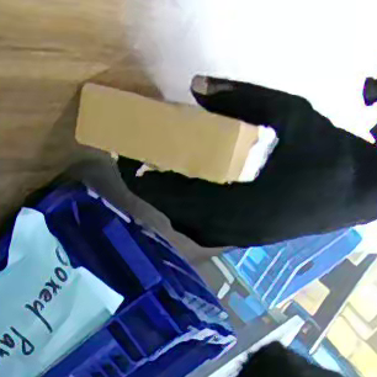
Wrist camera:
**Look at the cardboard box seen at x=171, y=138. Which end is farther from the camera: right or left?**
The left end

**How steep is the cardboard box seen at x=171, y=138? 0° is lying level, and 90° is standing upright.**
62°

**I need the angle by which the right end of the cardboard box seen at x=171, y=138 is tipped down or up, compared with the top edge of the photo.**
16° down

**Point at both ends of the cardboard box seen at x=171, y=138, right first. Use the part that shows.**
x=267, y=165 and x=77, y=112

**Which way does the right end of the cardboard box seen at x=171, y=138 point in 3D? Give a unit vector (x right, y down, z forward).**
(0.88, 0.29, -0.38)

